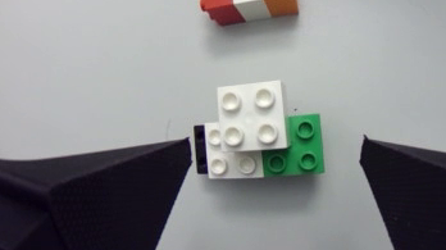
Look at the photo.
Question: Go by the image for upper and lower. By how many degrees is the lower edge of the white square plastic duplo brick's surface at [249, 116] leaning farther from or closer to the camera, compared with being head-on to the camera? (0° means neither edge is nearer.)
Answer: closer by 4 degrees

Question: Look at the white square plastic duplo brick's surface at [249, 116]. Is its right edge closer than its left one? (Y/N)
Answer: Y

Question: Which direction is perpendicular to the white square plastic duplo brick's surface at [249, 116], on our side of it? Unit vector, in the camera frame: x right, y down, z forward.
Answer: [-0.32, -0.04, -0.94]

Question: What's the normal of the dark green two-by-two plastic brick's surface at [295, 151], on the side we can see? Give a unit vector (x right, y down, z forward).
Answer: [-0.29, -0.05, -0.96]

